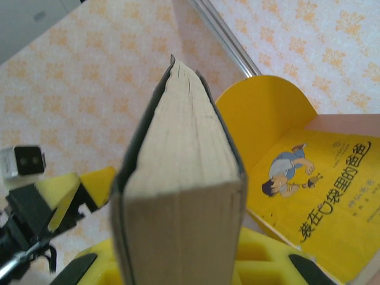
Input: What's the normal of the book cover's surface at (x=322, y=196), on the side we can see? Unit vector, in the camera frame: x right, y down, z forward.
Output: (-0.67, -0.69, -0.25)
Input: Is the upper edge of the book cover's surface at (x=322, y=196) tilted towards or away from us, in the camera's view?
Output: Away
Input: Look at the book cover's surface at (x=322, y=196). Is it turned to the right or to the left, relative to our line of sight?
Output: Left
